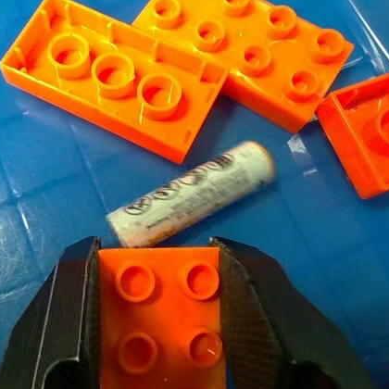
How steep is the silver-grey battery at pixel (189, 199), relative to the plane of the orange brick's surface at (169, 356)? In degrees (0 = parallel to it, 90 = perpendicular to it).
1°.
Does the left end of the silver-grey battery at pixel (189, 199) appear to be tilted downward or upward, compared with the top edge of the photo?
Down.
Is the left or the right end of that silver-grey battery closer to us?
Left.
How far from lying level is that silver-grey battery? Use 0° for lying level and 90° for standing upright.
2°.
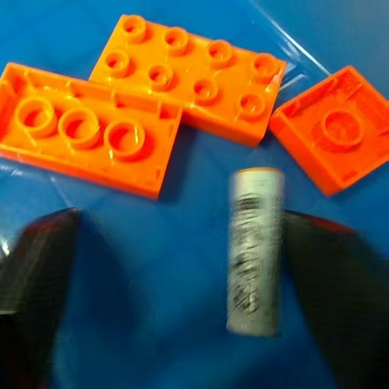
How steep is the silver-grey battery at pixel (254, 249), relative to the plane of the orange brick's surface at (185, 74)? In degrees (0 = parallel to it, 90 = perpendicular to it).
4°.
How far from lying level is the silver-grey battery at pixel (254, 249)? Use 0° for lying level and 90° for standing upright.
5°.
